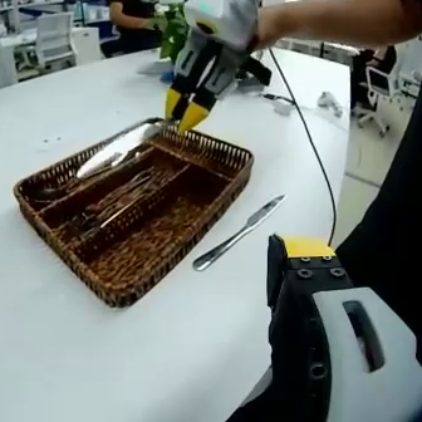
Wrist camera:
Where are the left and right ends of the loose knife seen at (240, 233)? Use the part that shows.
(194, 269) and (283, 194)
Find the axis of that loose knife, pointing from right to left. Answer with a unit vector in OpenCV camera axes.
x=-0.67, y=0.44, z=-0.59
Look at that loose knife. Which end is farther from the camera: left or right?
the right end
